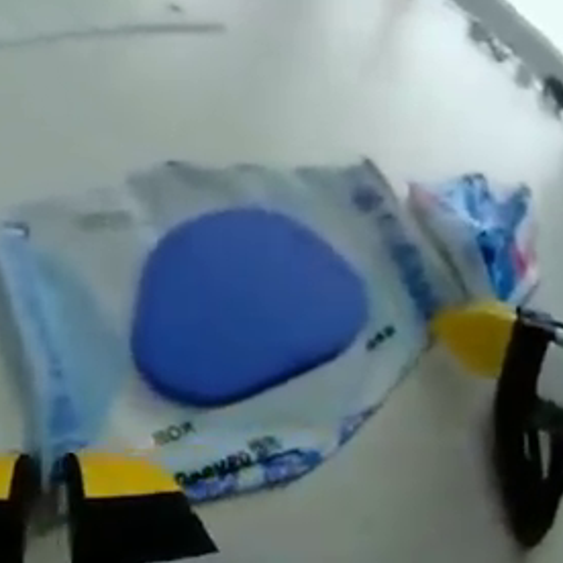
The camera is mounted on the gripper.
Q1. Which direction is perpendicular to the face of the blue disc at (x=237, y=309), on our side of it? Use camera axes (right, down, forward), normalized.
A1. x=0.49, y=-0.47, z=-0.74

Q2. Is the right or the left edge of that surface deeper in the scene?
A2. The right edge

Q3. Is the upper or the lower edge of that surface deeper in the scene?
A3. The upper edge

